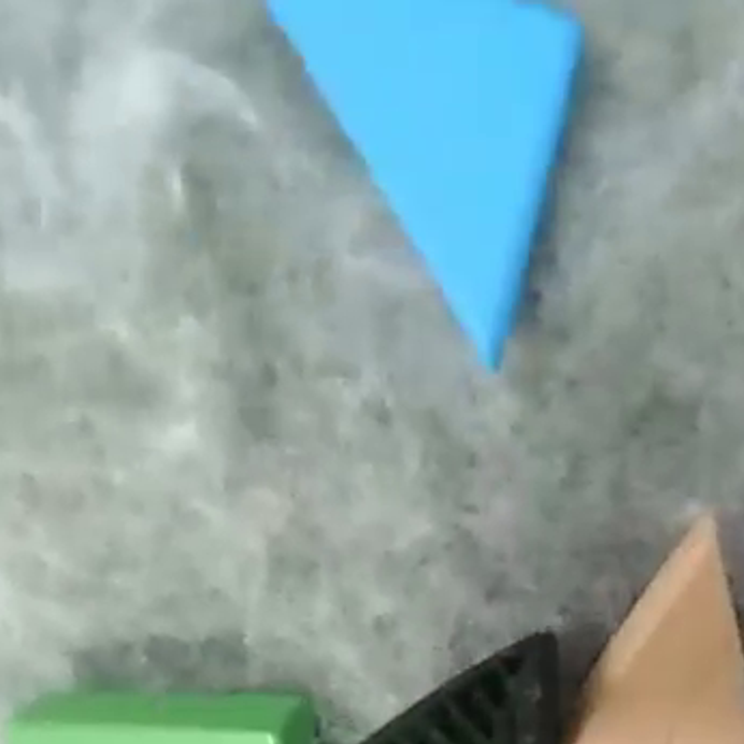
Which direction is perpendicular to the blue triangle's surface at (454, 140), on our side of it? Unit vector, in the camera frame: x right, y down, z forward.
x=-0.26, y=0.18, z=-0.95

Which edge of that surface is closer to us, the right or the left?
the right edge

